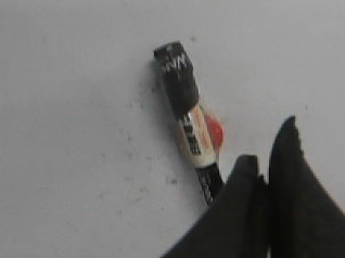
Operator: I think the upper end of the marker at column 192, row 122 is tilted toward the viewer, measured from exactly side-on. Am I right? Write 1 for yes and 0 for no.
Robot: 1
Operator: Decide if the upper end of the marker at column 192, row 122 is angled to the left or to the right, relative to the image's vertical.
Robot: to the left
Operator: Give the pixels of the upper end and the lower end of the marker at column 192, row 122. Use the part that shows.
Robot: column 167, row 43 and column 217, row 201
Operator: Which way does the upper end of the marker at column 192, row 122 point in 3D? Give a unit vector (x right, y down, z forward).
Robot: (-0.31, -0.92, -0.24)
